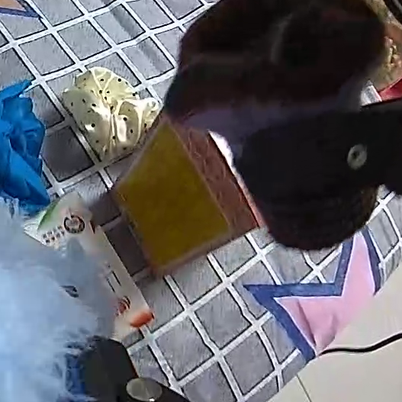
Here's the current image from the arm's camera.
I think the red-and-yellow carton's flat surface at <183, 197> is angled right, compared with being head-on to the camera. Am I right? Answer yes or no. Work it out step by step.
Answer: Normal (right, down, forward): (-0.75, 0.41, -0.51)
Result: no
